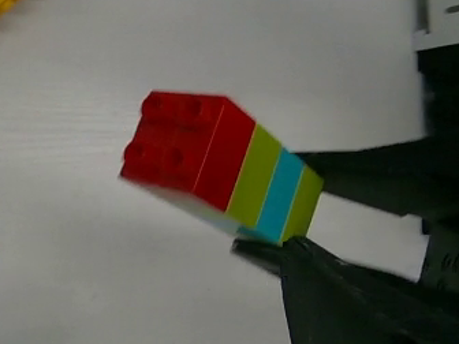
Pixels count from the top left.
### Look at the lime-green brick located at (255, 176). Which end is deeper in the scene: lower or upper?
upper

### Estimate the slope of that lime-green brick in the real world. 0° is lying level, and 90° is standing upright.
4°

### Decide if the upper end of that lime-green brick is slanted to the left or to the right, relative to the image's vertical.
right

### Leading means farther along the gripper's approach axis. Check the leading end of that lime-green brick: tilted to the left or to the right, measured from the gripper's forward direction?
right

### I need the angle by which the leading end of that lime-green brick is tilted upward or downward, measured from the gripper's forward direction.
up by 33°

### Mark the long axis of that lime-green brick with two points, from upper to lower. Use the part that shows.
(271, 128) and (238, 223)

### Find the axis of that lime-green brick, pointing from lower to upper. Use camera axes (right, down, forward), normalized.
[0.33, -0.93, 0.17]

